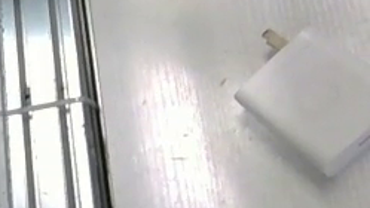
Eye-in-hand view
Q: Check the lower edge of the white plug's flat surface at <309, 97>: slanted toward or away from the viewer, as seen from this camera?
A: Toward.
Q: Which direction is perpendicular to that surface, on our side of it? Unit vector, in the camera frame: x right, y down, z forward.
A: x=-0.27, y=-0.23, z=-0.94
